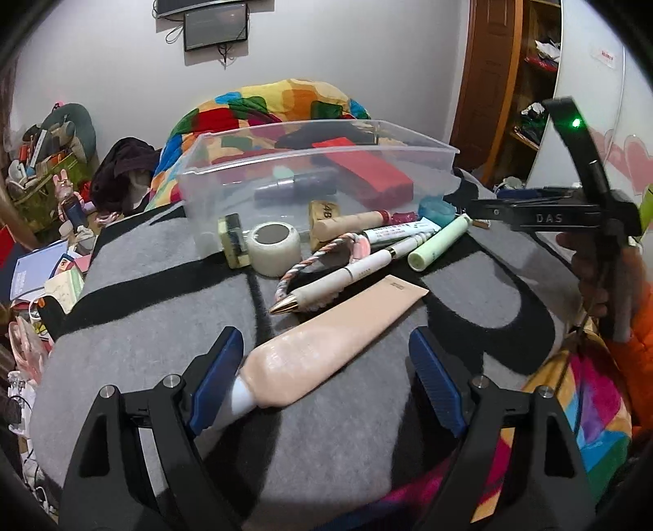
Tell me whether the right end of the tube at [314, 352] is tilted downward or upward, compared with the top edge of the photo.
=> Upward
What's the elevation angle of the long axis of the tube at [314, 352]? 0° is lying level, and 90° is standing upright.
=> 0°
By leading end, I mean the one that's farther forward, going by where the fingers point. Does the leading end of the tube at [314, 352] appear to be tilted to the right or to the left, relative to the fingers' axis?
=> To the right
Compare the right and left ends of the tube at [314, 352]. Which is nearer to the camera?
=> The left end
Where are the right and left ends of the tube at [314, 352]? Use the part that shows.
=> [415, 274] and [208, 418]
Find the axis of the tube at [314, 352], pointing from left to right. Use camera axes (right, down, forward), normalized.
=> x=0.76, y=-0.42, z=0.50
